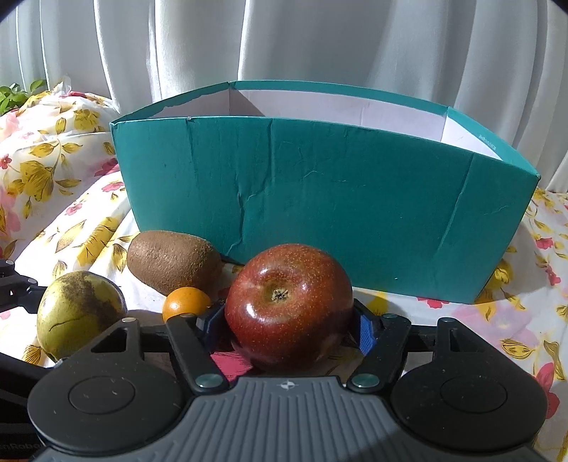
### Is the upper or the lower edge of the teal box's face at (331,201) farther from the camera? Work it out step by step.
Normal (right, down, forward): x=-0.24, y=0.60, z=-0.76
Result: The lower edge.

